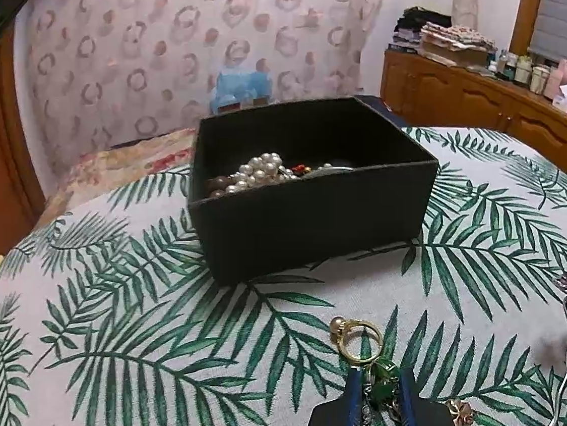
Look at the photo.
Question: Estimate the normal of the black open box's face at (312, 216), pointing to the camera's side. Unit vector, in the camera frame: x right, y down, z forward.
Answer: x=0.22, y=0.58, z=-0.78

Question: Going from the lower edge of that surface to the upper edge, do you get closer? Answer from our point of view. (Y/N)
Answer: Y

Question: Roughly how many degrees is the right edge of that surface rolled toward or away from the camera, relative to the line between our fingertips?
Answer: Away by 25°

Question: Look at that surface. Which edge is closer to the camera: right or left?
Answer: Left

